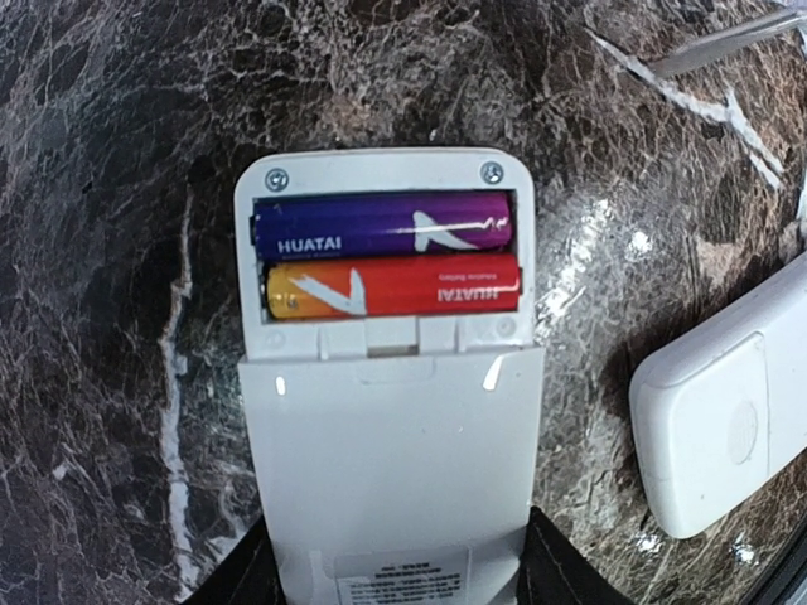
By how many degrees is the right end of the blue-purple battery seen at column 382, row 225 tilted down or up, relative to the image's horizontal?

Up by 3°

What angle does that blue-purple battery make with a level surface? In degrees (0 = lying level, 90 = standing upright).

3°

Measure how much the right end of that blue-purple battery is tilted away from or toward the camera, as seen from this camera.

Away from the camera by 4°

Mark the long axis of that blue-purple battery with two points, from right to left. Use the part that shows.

column 512, row 219 and column 253, row 235

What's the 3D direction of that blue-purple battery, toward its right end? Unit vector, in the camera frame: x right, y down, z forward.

[0.99, -0.07, 0.09]

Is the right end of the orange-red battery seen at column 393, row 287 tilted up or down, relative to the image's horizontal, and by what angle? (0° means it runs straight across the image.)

Up by 3°

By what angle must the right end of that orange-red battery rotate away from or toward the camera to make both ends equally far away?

Turn it toward the camera by 3°

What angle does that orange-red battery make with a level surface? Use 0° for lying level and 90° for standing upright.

1°

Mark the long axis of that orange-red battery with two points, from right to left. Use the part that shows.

column 520, row 281 and column 266, row 293

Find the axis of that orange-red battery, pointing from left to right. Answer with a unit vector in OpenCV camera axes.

[1.00, -0.05, 0.06]

